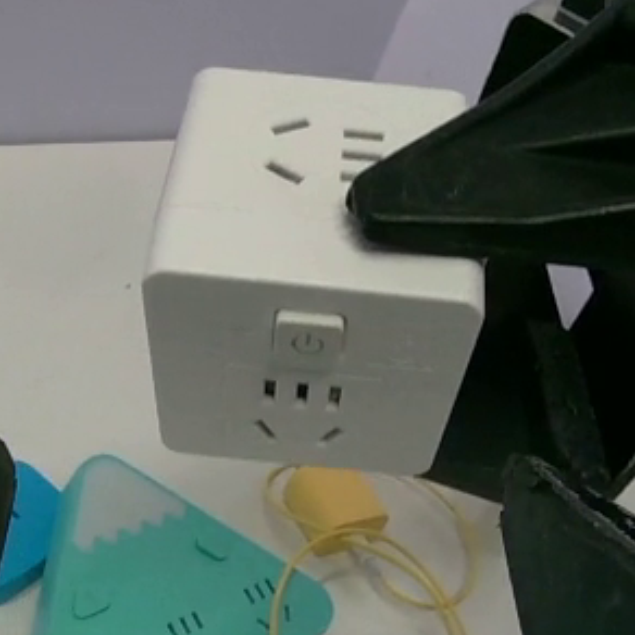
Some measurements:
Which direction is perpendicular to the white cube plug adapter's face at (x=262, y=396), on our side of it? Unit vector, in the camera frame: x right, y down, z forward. x=-0.08, y=0.73, z=-0.67
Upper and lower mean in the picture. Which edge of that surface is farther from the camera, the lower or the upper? Lower
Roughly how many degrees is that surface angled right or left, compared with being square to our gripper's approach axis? Left by 5°
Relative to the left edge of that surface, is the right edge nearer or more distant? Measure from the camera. Nearer
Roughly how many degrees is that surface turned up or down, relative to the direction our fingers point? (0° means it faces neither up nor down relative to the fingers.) Down by 1°
